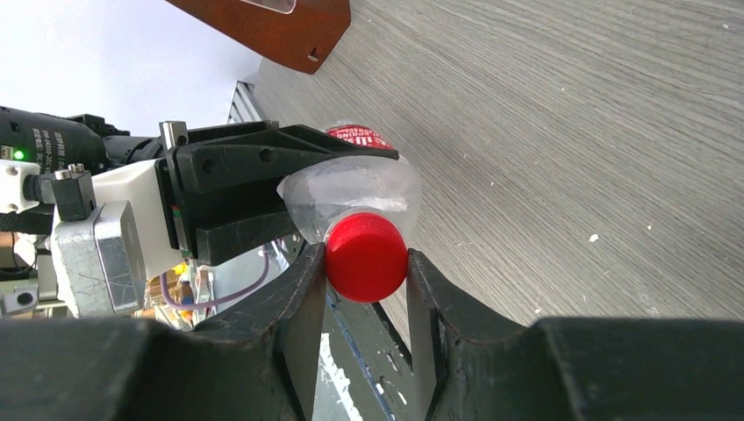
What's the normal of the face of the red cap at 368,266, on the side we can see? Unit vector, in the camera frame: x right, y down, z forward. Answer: (0.04, 0.27, -0.96)
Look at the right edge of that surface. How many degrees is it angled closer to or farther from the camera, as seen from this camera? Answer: 2° farther from the camera
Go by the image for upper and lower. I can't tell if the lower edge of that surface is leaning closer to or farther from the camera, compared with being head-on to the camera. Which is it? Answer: farther from the camera
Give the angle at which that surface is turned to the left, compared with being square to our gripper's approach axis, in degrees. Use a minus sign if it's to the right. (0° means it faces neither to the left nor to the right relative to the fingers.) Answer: -3
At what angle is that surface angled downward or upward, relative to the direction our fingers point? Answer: 35° upward
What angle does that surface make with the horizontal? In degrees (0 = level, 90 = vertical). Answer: 56°
